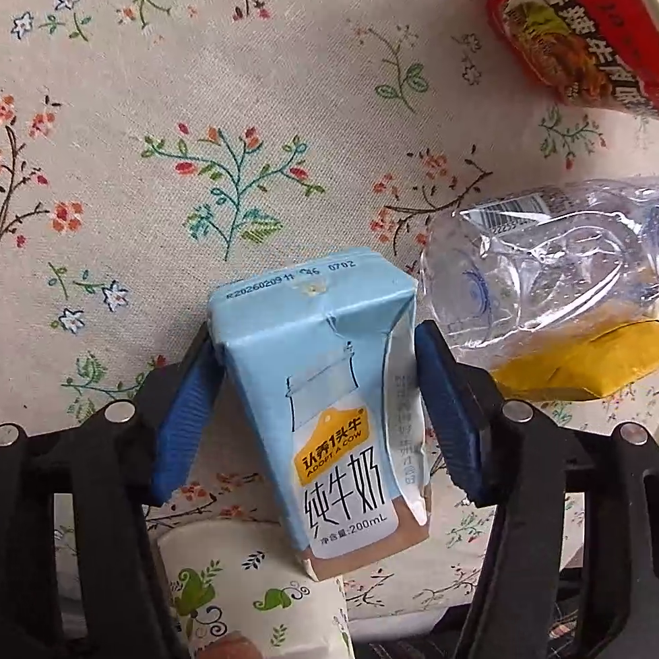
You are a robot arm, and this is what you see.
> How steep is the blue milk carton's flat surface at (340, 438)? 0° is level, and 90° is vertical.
1 degree.
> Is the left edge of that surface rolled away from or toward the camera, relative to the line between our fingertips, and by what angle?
Toward the camera by 17 degrees.
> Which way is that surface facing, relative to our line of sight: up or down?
Down.
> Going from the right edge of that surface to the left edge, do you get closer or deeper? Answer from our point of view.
Closer.
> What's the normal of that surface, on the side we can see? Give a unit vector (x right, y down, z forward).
x=0.33, y=0.31, z=-0.89
